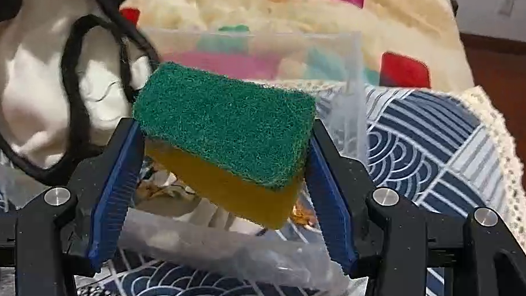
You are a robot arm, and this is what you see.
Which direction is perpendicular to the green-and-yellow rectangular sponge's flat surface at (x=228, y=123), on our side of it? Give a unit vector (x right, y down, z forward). [-0.06, -0.42, -0.90]
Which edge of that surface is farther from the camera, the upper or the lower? the upper edge
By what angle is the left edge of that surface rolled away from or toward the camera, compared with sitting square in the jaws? away from the camera by 10°
